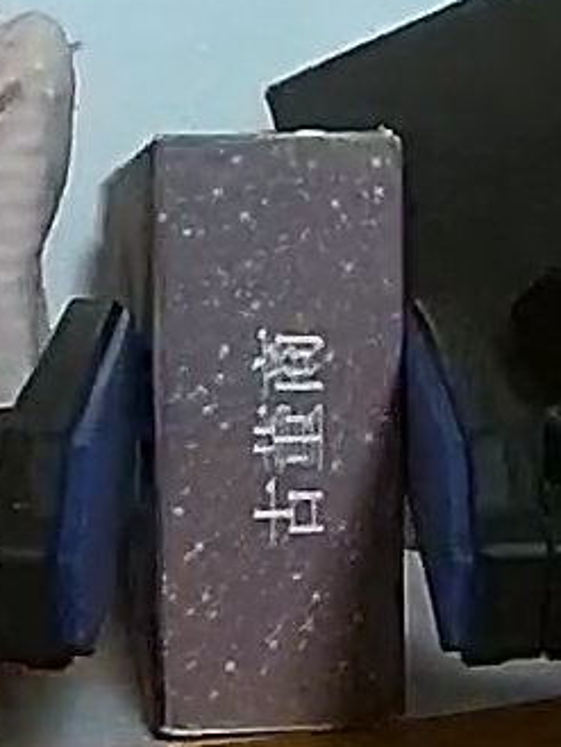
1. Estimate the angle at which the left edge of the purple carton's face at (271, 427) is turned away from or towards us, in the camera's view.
7° towards us
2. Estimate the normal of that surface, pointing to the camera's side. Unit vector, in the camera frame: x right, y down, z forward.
[0.13, -0.01, -0.99]
